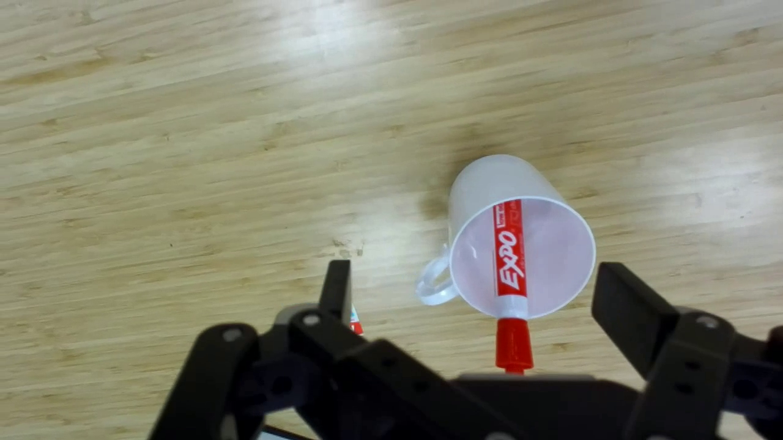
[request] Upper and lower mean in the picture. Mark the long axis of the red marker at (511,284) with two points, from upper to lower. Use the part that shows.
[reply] (507,200) and (515,373)
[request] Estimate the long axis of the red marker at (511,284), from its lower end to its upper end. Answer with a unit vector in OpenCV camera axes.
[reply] (0.04, -0.95, 0.31)
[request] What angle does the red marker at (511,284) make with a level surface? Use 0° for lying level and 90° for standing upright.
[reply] 44°
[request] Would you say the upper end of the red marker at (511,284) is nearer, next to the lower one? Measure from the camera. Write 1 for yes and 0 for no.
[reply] 0
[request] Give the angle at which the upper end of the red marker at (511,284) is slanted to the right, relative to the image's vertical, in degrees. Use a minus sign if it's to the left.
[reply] -3
